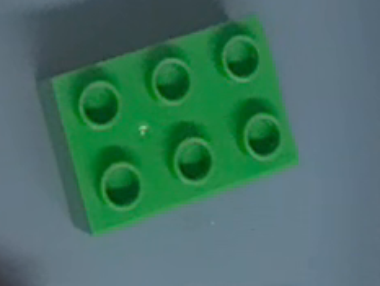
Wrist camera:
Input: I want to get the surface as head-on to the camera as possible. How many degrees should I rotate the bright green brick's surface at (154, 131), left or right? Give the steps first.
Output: Normal (right, down, forward): [0.28, 0.05, -0.96]
Result: turn it 14° left
